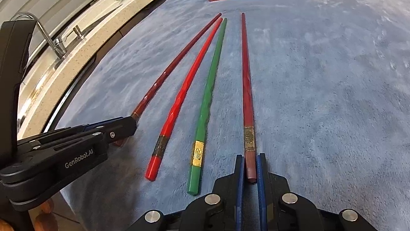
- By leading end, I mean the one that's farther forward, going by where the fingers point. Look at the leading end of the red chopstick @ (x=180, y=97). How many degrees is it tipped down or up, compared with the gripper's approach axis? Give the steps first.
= Ends: upper (x=221, y=18); lower (x=149, y=180)
Axis, lower to upper (right, down, forward): x=0.27, y=-0.82, z=0.51
Fingers: x=0.23, y=-0.27, z=0.94
Result: 40° up
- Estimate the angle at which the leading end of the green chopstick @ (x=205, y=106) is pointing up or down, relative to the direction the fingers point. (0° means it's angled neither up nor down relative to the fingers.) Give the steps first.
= Ends: upper (x=226, y=18); lower (x=192, y=195)
Axis, lower to upper (right, down, forward): x=0.15, y=-0.81, z=0.57
Fingers: x=0.23, y=-0.27, z=0.94
Result: 38° up
